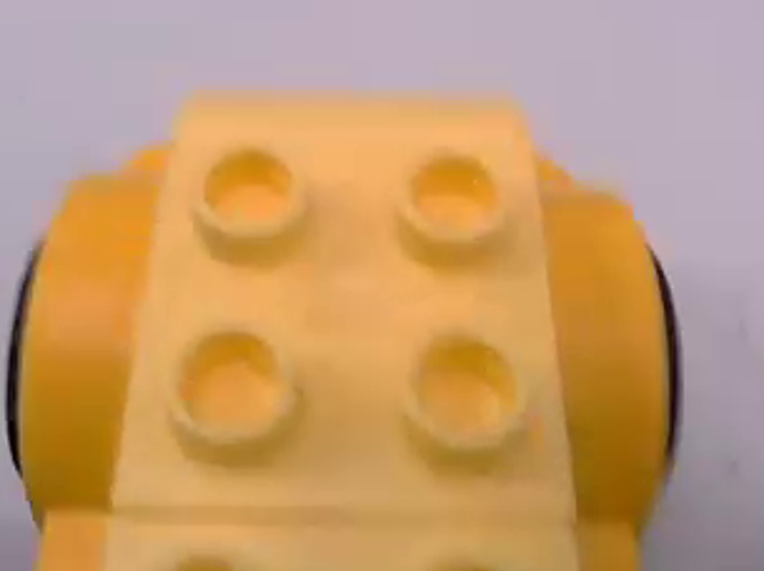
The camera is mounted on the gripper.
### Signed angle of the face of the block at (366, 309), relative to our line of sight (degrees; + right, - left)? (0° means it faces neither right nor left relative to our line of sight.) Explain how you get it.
Normal (right, down, forward): (0.05, -0.47, -0.88)
Result: 2

